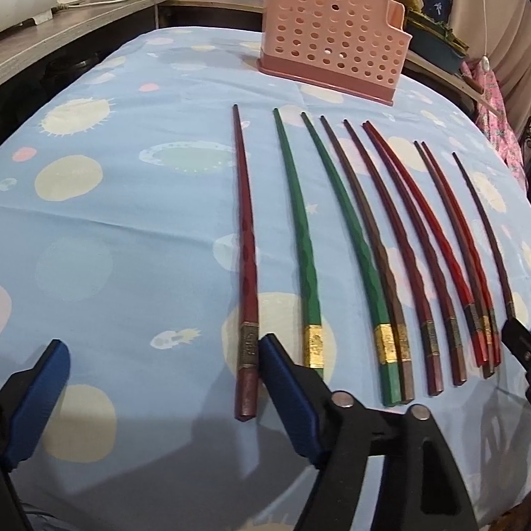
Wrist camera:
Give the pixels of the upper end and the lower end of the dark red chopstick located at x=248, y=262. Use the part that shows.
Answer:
x=235, y=104 and x=244, y=421
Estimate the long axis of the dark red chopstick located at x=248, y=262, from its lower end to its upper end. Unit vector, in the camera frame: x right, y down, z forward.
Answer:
[-0.06, -0.83, 0.56]
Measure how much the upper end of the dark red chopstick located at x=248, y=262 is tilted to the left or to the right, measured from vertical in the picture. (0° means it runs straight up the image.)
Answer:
2 deg left
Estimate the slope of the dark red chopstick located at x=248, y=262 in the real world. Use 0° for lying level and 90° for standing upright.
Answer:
0 deg
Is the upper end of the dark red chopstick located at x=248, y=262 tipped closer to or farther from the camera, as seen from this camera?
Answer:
farther
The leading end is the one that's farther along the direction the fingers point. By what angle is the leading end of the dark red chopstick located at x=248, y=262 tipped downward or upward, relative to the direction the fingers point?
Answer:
40 deg up
